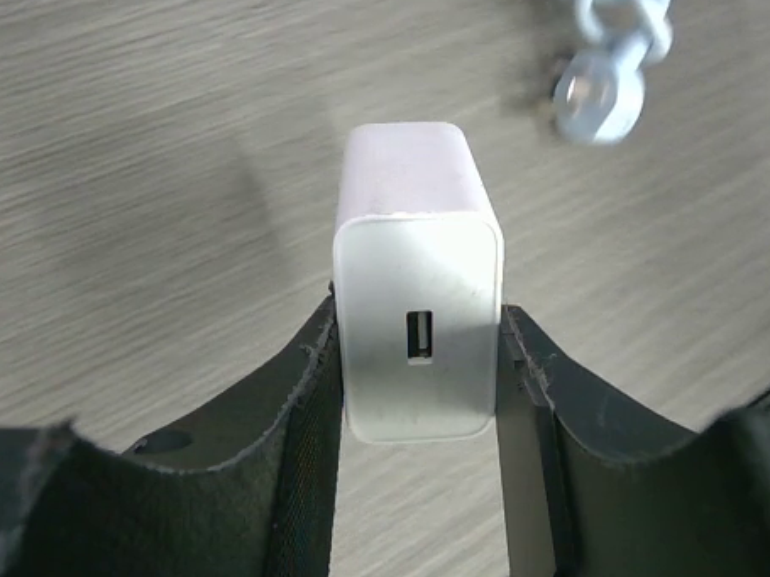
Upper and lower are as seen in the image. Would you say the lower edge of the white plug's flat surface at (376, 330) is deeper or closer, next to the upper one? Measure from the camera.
Deeper.

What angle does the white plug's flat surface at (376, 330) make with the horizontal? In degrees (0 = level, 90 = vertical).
28 degrees.

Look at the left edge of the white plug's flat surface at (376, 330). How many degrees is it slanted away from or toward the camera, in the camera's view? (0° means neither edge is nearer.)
Toward the camera by 1 degree.

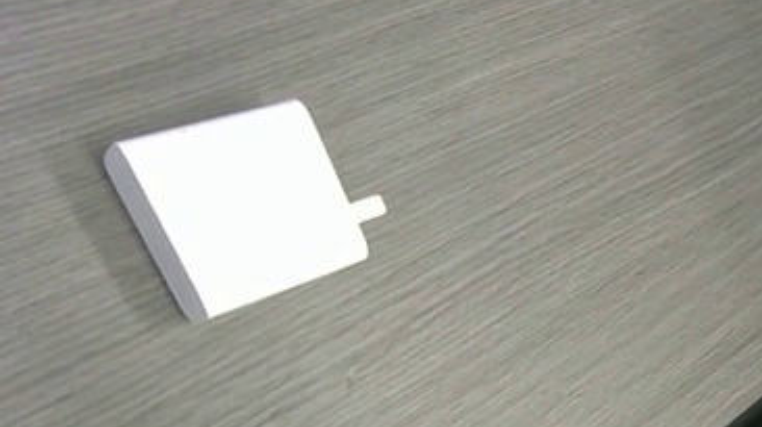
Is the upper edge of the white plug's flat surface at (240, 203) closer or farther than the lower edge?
Farther.

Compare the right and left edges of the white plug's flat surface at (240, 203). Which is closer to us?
The left edge.

